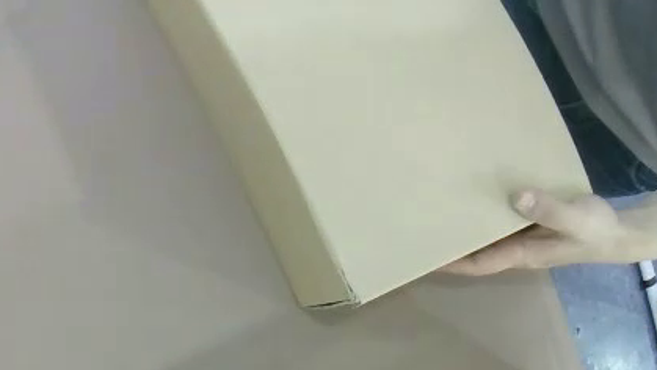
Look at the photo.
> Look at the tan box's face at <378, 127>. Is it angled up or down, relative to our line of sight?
Up
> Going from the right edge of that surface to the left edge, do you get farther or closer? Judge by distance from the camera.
Closer
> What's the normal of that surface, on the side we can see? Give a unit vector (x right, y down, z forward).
x=0.29, y=-0.25, z=-0.92
